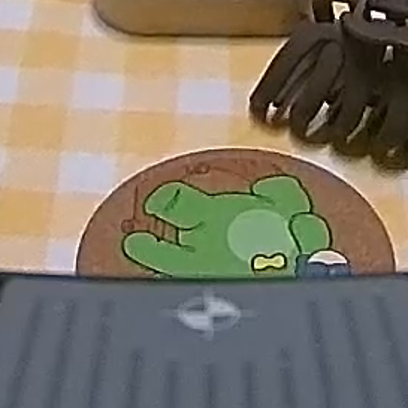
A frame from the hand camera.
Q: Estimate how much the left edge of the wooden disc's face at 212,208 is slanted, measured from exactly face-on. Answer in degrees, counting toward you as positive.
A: -4
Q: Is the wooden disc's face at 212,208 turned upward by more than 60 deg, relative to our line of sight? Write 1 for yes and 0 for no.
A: 0
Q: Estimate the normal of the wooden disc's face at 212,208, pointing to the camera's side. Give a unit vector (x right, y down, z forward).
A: (-0.06, -0.68, -0.73)
